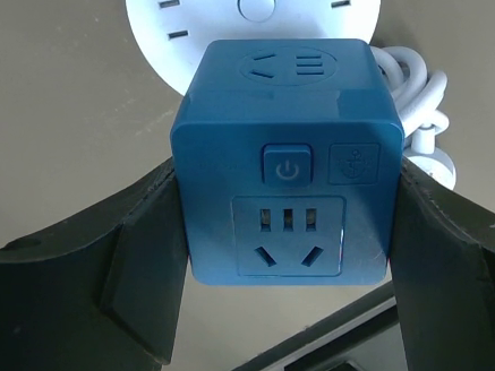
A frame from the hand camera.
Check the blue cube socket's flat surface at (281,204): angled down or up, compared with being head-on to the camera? down
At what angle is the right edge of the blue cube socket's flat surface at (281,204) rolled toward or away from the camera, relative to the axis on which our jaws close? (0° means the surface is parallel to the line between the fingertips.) 0 degrees
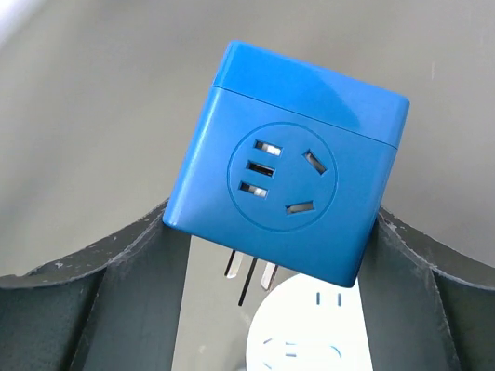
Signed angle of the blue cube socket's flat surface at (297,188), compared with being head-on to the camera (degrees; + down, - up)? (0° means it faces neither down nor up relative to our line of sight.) 0
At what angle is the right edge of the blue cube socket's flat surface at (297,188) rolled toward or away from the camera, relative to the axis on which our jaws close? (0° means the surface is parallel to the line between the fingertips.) 1 degree away
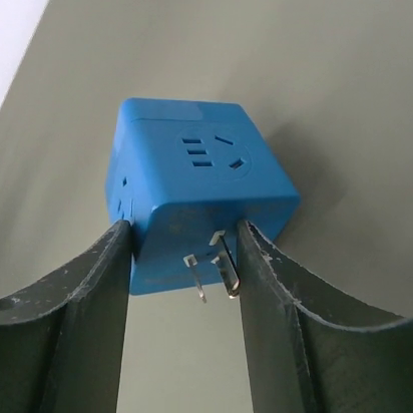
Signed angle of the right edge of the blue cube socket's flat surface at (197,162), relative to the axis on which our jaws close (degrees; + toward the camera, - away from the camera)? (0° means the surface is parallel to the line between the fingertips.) -13
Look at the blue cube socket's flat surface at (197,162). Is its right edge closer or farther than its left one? farther
